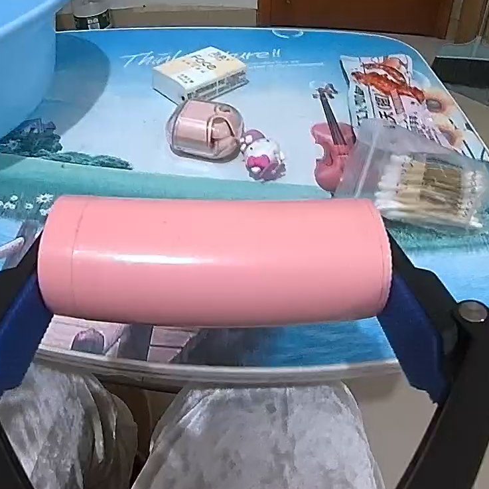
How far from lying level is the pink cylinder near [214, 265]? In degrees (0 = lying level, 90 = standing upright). 2°.
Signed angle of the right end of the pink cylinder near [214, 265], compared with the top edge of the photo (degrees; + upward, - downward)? 0
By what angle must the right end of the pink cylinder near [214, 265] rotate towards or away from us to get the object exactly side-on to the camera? Turn it 2° towards us.
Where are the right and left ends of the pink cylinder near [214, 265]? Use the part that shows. [390, 256] and [38, 256]
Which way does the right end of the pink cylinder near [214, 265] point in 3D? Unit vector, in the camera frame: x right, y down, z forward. x=1.00, y=-0.01, z=0.10
